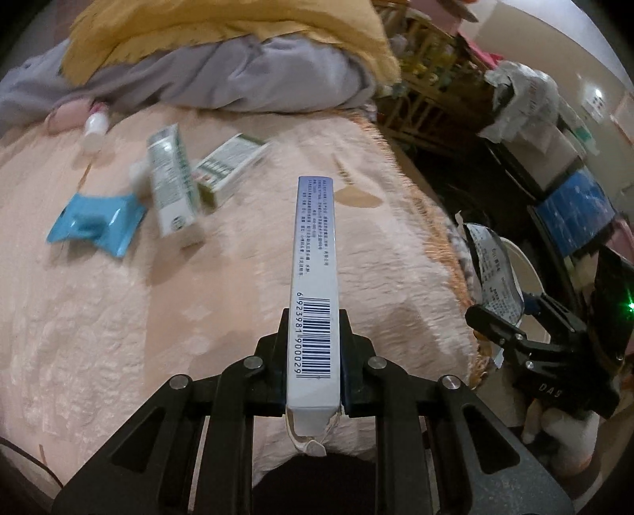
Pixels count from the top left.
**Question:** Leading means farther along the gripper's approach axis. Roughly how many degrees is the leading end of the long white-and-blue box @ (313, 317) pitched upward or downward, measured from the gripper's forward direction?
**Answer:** 44° upward

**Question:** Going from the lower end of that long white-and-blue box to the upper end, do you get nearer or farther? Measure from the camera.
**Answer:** farther

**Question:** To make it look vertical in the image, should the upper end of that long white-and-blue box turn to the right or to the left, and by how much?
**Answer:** turn it 1° to the left

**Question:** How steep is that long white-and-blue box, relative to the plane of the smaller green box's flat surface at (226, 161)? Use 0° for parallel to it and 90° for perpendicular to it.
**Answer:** 2°

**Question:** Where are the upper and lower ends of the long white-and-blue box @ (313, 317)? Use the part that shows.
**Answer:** (316, 176) and (310, 456)

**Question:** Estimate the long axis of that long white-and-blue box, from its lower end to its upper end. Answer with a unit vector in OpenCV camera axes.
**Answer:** [0.01, -0.86, 0.51]

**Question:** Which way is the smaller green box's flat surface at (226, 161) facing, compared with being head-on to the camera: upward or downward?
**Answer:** upward

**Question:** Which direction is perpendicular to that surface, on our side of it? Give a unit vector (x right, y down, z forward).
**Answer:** [0.23, -0.46, -0.86]

